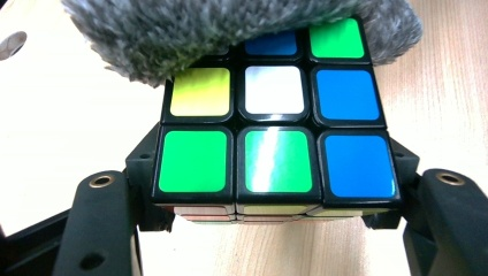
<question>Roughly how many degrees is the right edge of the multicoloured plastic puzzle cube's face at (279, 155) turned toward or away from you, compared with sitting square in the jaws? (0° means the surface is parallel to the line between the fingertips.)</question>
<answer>toward by 1 deg</answer>
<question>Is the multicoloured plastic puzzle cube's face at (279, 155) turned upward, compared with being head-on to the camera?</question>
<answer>yes</answer>
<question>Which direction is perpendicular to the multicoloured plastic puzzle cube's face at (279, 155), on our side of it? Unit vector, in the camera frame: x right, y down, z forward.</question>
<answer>(-0.01, -0.35, -0.94)</answer>
